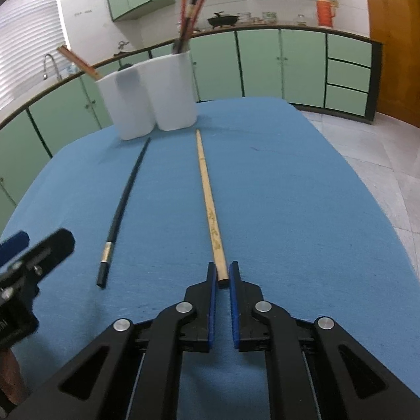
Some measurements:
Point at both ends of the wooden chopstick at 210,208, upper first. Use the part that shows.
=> 196,129 and 225,287
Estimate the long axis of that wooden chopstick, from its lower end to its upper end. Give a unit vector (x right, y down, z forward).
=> x=-0.12, y=-0.69, z=0.71
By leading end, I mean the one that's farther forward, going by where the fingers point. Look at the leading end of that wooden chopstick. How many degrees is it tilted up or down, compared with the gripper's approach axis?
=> 31 deg up
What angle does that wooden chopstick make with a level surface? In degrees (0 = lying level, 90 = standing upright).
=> 1 deg
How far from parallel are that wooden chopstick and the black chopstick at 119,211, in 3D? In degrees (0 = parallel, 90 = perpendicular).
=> 4 deg
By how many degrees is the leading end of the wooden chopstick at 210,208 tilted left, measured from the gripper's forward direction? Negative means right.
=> 11
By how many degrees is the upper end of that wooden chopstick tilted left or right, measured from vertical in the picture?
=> 10 deg left
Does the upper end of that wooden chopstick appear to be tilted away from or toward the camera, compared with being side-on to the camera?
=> Away
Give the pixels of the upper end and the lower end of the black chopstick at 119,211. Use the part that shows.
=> 149,138 and 100,288
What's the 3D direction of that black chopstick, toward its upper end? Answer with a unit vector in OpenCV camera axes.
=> x=-0.05, y=-0.71, z=0.70
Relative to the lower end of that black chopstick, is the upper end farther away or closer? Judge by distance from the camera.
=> Farther away
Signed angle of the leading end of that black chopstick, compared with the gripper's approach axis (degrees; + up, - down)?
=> 32
